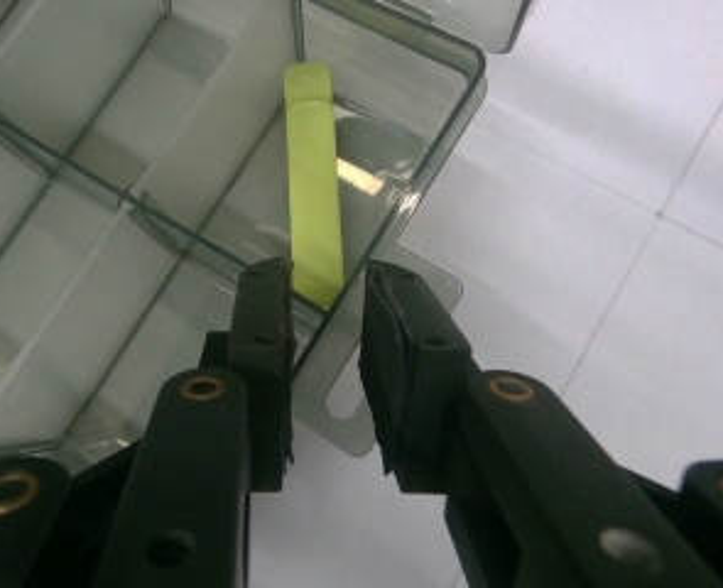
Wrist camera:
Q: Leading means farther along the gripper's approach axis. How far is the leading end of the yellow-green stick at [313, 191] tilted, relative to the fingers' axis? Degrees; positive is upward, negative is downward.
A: 62
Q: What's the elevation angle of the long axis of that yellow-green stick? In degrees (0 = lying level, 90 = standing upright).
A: 1°
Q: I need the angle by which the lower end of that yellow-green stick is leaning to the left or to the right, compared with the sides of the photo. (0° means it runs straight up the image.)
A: 2° to the right
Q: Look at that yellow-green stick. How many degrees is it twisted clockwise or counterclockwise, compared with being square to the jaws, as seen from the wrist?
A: 2° counterclockwise
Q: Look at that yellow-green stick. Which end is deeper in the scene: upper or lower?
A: the upper end
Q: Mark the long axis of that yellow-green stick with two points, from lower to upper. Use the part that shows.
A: [317, 310] and [308, 62]
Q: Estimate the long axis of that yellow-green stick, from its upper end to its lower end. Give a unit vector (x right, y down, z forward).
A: (0.05, 0.99, -0.16)
